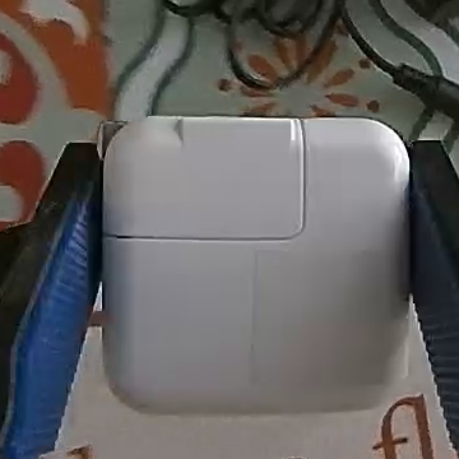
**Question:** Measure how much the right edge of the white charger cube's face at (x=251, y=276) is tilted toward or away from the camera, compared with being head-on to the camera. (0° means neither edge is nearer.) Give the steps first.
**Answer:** Normal (right, down, forward): x=0.07, y=0.07, z=-0.99
Result: 6 deg away from the camera

